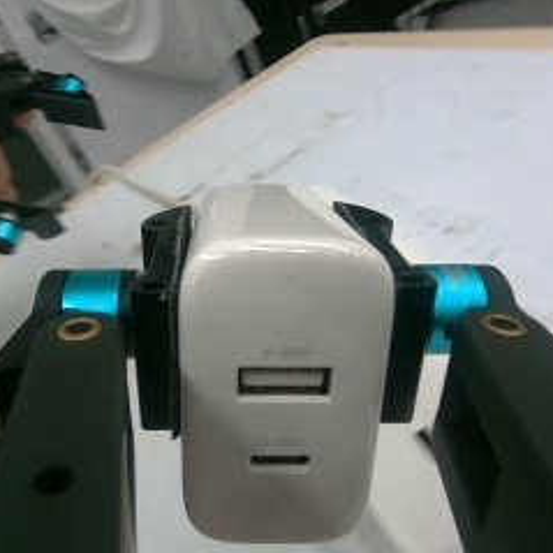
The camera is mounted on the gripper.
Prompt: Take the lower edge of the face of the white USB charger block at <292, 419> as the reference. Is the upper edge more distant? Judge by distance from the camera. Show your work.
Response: Normal (right, down, forward): x=0.09, y=0.31, z=-0.95
Result: Nope

